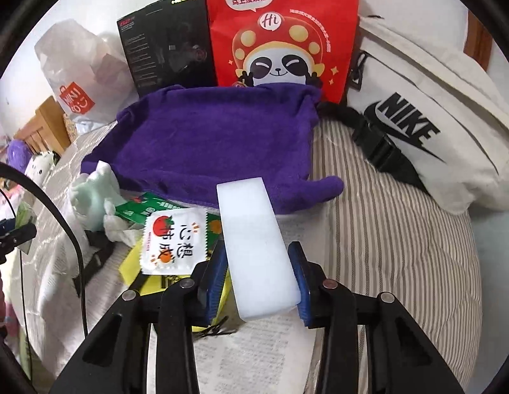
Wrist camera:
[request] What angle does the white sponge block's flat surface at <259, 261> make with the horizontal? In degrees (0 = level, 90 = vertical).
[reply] 7°
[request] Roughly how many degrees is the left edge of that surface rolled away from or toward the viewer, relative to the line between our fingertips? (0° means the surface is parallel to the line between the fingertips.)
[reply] 7° away
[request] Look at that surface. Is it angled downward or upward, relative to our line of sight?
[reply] Up
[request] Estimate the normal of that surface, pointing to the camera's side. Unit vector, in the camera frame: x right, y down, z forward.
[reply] (-0.14, -0.51, -0.85)
